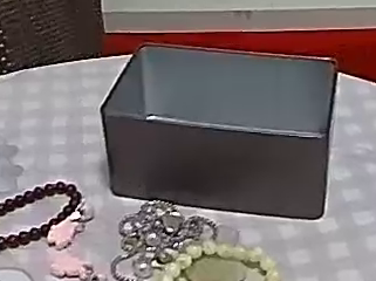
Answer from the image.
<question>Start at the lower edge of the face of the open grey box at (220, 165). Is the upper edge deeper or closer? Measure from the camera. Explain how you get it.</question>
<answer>Normal (right, down, forward): x=-0.24, y=0.58, z=-0.78
Result: closer</answer>
